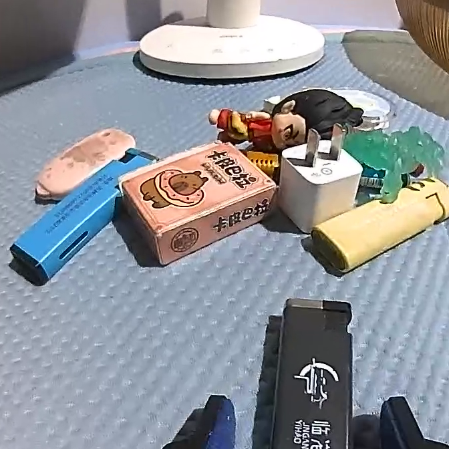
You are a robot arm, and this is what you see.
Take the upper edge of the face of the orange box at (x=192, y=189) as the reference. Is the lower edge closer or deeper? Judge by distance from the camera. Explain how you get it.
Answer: Normal (right, down, forward): x=-0.03, y=-0.72, z=-0.69
Result: Closer
